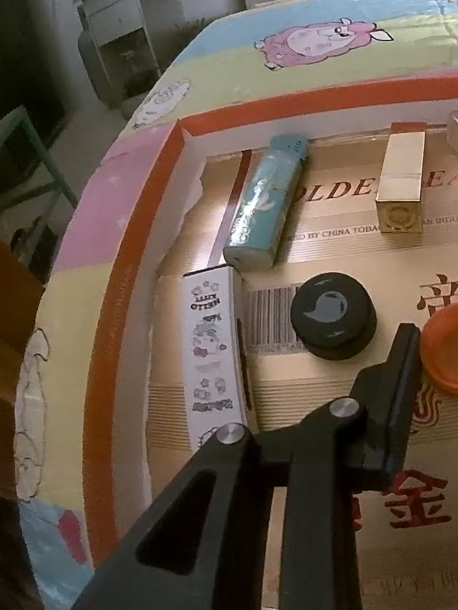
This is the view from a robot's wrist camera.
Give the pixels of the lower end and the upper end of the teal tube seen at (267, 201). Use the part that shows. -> (244, 272) and (295, 131)
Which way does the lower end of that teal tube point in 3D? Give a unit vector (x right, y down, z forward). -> x=-0.26, y=0.85, z=-0.46
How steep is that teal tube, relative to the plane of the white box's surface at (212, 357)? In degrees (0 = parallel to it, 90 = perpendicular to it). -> 9°
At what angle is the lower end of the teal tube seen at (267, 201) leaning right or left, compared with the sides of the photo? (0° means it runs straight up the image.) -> 20° left
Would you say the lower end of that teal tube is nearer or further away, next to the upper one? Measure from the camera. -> nearer
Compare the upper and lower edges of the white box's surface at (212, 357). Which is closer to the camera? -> lower
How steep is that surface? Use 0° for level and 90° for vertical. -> 6°
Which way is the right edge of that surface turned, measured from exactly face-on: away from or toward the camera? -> toward
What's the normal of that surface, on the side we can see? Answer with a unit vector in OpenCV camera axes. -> x=-0.43, y=-0.39, z=-0.81
